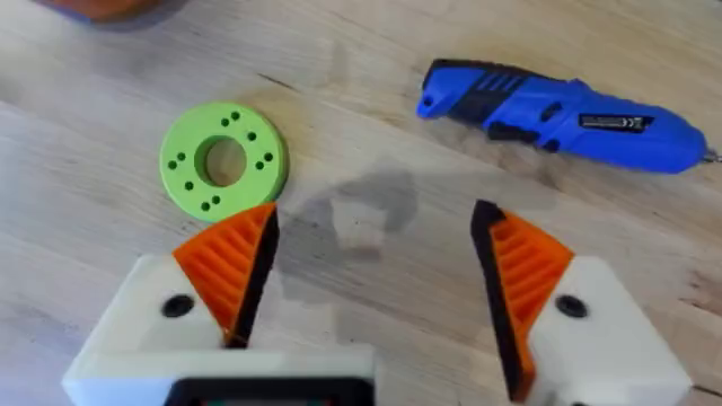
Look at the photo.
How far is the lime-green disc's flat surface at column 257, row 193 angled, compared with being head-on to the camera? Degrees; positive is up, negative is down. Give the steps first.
Normal (right, down, forward): x=0.00, y=0.00, z=-1.00
Result: 2
